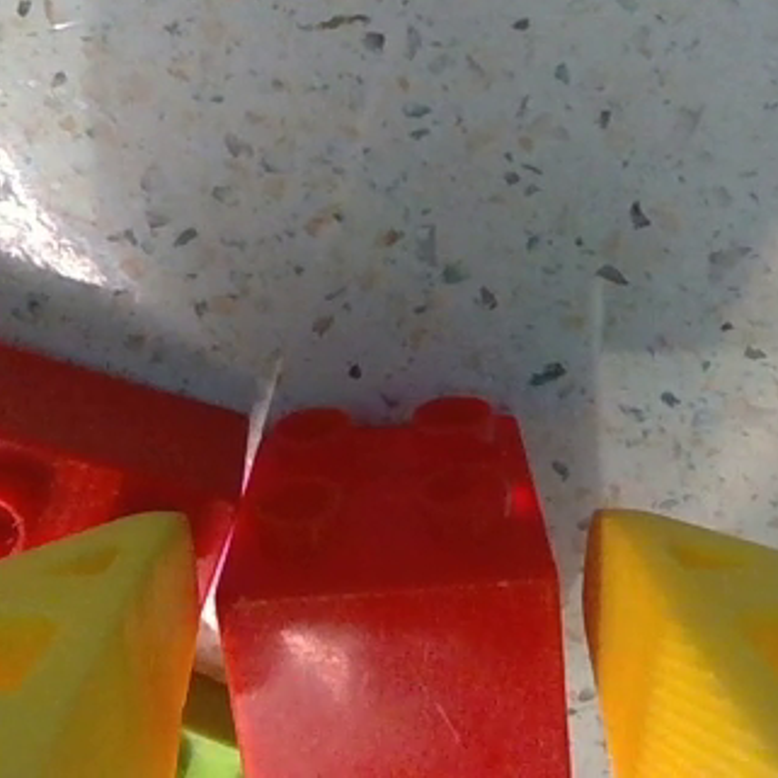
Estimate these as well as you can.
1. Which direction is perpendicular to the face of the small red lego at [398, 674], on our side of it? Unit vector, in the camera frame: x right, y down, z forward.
[0.00, 0.38, -0.93]
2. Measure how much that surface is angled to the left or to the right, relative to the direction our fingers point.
0 degrees
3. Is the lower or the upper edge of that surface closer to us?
upper
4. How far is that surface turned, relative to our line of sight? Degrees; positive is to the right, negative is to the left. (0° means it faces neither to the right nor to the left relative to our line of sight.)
1
